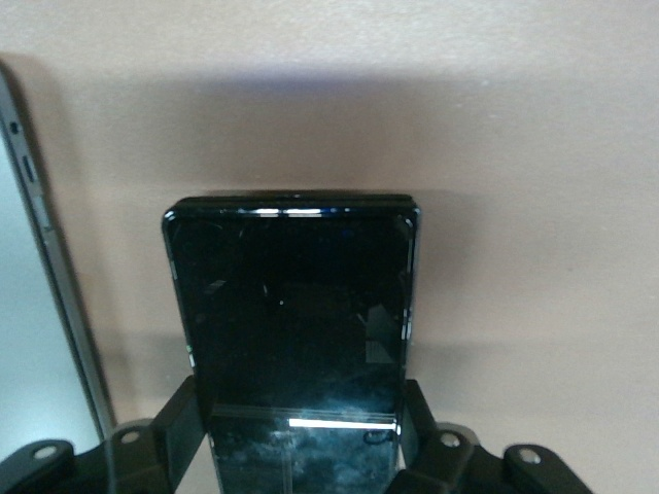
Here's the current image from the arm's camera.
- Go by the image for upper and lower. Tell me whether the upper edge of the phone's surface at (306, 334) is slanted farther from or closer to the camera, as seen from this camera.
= closer to the camera
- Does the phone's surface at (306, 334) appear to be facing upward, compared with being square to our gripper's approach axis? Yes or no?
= no
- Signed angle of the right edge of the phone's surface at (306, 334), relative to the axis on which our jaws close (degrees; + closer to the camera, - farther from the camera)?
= 3
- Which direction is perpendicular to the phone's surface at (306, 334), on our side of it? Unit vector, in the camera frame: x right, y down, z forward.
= [-0.05, 0.39, -0.92]
